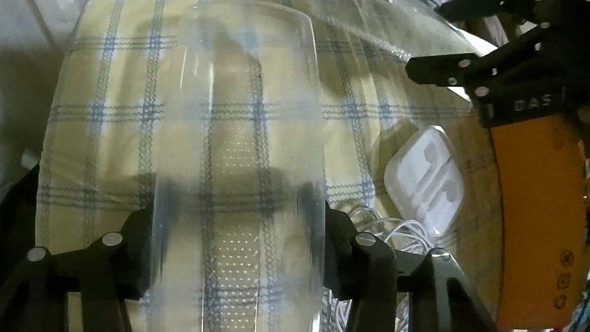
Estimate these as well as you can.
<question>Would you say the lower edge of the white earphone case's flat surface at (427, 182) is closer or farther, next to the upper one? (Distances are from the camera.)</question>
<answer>closer</answer>
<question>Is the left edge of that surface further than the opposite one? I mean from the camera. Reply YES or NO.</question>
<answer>NO</answer>
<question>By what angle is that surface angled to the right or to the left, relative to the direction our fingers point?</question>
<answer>11 degrees right</answer>
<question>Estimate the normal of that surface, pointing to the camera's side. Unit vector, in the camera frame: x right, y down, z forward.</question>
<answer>x=0.36, y=-0.21, z=-0.91</answer>
